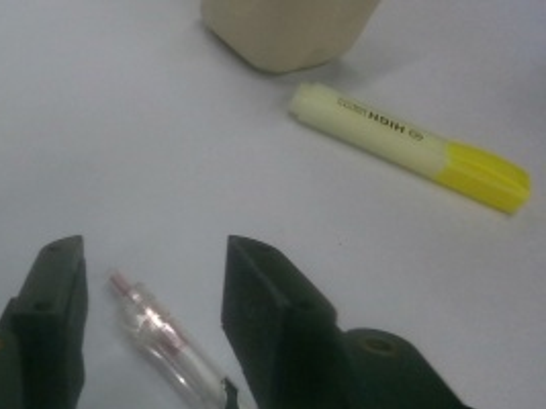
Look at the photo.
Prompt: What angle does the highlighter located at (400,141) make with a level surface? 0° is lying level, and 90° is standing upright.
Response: 0 degrees

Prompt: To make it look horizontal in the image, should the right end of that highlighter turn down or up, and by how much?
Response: turn it 23 degrees up

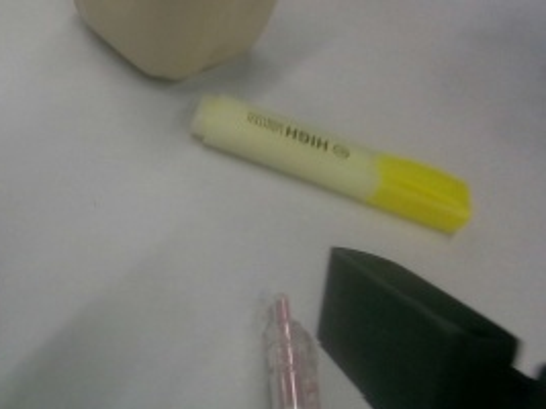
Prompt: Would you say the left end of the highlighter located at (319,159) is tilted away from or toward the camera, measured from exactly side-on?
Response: toward

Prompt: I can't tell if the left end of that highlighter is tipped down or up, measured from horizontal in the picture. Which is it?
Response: up

